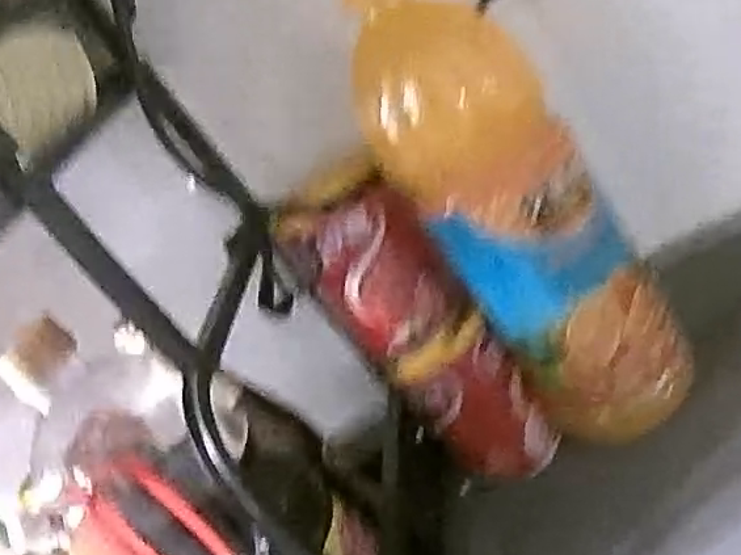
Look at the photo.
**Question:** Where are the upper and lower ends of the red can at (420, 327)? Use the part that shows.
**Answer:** (311, 179) and (531, 477)

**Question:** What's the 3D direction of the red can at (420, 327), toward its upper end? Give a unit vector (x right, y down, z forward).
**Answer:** (-0.59, -0.78, -0.20)

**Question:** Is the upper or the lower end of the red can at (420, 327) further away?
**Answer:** lower

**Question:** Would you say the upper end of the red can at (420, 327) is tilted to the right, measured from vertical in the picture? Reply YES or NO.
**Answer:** NO

